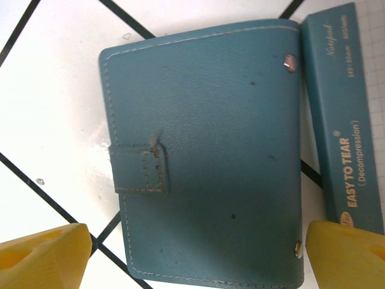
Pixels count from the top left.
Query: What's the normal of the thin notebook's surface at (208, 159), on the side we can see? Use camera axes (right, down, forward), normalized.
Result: x=-0.20, y=0.11, z=-0.97
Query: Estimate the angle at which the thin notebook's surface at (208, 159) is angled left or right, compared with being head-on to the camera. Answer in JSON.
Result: {"direction": "left", "degrees": 8}
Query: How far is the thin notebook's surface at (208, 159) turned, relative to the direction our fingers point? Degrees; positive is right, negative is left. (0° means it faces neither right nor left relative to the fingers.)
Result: -12
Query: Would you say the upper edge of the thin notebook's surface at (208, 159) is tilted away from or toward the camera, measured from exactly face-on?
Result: Toward.
